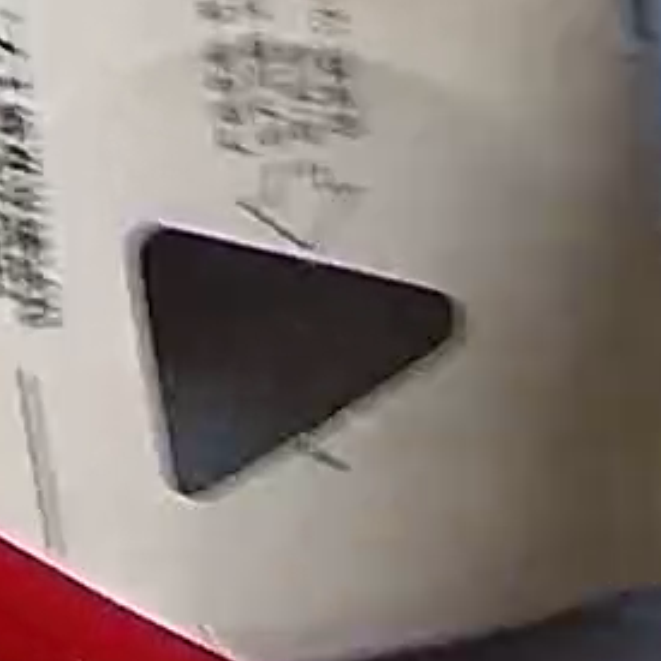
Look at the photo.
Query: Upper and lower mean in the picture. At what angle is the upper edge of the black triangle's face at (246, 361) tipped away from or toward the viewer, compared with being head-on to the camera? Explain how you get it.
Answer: Normal (right, down, forward): [0.16, 0.04, -0.99]
Result: 3° toward
